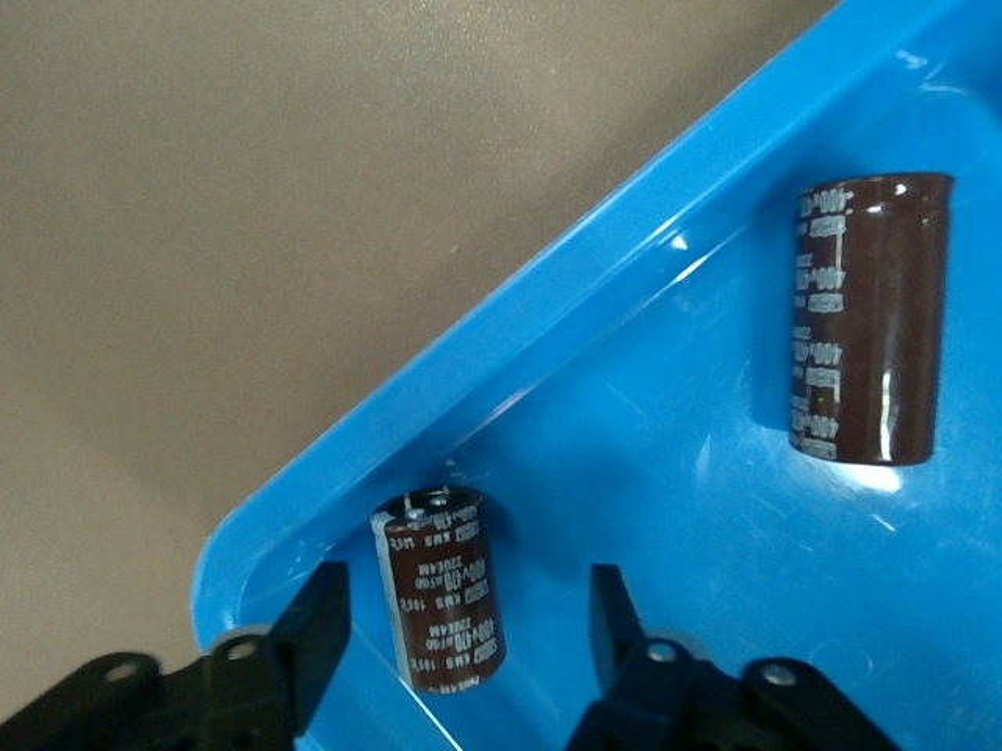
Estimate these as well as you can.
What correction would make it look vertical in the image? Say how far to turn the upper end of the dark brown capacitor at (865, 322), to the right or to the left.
turn it 4 degrees left
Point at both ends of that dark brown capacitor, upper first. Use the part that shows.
(876, 175) and (855, 463)
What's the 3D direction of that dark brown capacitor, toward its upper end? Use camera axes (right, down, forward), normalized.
[-0.03, -0.99, -0.15]
